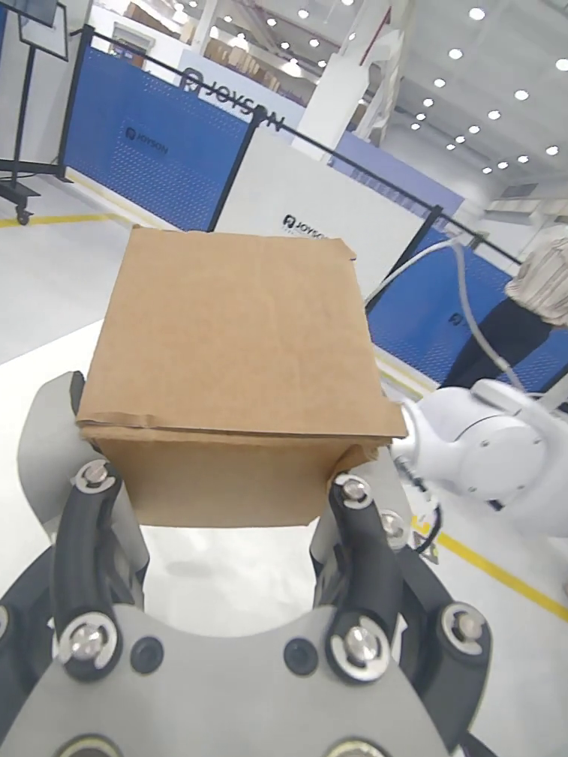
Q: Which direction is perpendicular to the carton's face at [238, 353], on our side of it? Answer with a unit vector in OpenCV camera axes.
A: x=0.20, y=-0.57, z=-0.80
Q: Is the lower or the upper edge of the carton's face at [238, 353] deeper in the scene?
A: The upper edge
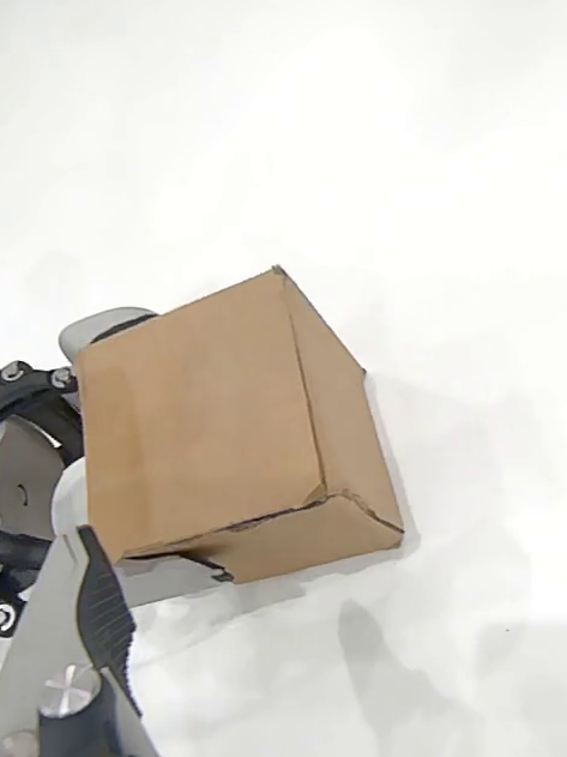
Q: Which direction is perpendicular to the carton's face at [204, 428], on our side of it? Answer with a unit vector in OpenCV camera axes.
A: x=-0.44, y=-0.34, z=-0.83
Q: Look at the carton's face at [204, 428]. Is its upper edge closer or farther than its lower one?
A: Farther
